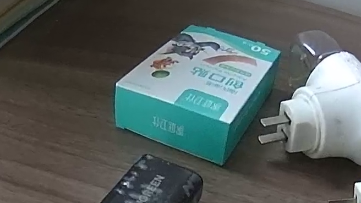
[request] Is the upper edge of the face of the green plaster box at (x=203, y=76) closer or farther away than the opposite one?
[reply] Farther away.
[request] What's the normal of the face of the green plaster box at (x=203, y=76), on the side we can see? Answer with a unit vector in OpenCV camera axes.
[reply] [0.06, -0.82, -0.58]
